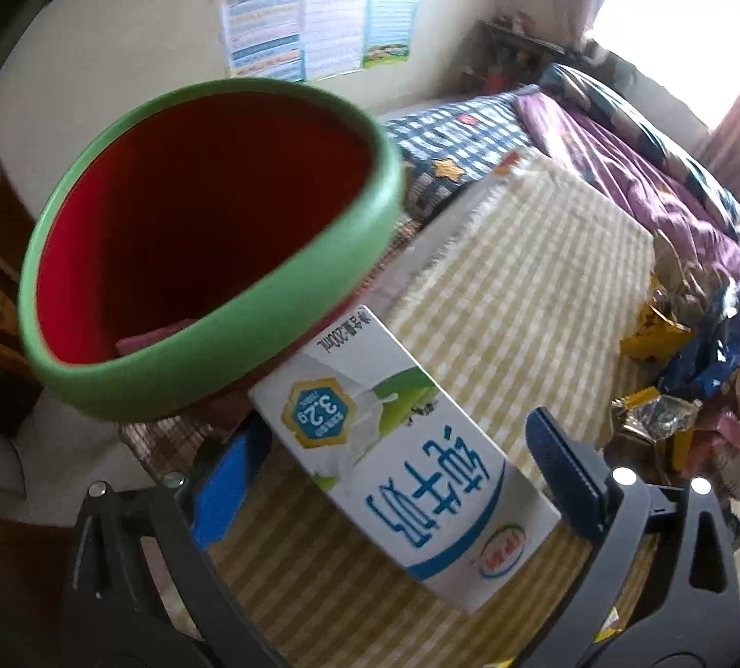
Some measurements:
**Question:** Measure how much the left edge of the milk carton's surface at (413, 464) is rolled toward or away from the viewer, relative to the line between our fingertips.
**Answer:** 4° toward

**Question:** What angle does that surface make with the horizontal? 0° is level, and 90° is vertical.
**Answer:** 4°

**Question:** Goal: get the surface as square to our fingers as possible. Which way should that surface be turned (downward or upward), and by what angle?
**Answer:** Turn it 39° down

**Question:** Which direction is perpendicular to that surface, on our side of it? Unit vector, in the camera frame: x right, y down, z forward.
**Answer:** x=0.00, y=-0.37, z=-0.93

